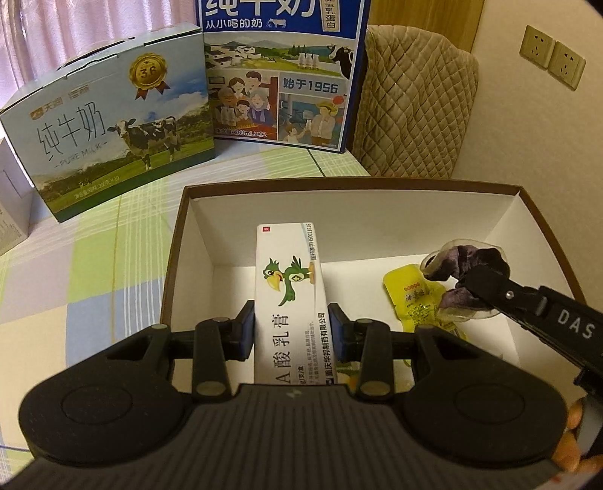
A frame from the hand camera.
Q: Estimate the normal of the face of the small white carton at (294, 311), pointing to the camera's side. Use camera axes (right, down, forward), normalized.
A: (0.02, -0.63, -0.78)
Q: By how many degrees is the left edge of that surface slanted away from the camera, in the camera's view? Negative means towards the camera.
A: 0
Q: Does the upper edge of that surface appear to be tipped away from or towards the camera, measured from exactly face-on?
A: away
